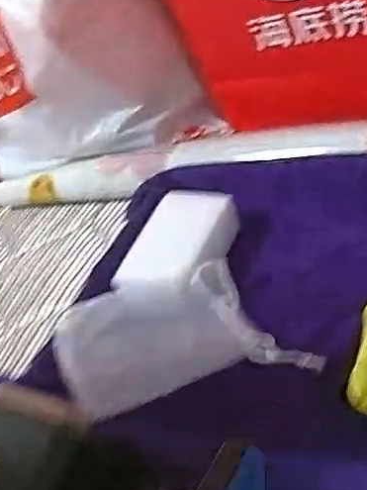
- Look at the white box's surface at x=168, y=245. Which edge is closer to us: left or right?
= The right edge
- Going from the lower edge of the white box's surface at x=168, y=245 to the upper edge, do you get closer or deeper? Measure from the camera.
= Deeper
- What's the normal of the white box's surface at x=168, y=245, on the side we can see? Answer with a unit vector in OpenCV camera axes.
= x=-0.38, y=-0.69, z=-0.62
